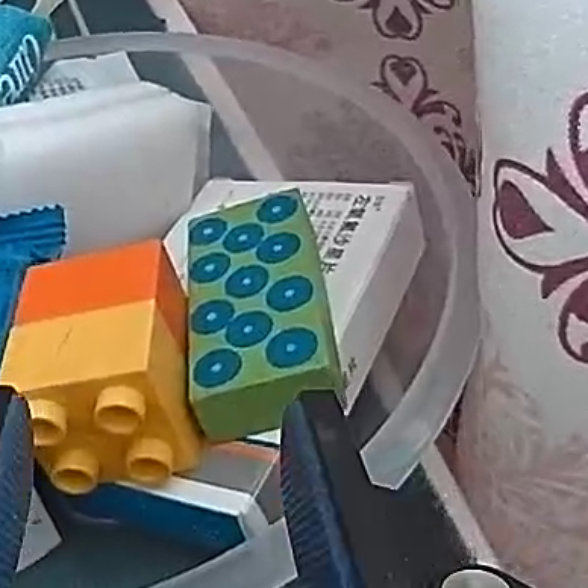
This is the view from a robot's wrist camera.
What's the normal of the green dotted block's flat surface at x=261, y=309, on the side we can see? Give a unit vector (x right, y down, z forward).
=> x=-0.19, y=-0.69, z=-0.70
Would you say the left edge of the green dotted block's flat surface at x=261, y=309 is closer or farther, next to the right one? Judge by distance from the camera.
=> farther
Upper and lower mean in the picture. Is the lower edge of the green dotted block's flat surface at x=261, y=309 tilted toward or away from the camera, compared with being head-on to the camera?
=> toward
